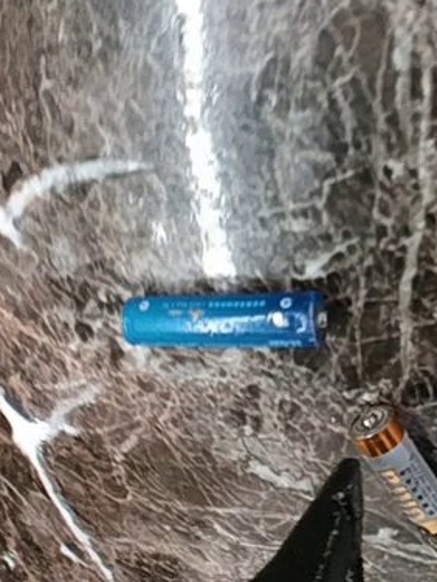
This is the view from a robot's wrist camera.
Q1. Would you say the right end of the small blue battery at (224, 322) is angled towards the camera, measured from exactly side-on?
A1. yes

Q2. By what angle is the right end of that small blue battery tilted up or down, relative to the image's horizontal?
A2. 1° up

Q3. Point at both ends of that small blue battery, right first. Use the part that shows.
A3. (325, 319) and (122, 323)

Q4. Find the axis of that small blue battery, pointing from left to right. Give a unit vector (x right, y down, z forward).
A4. [0.89, -0.04, -0.46]

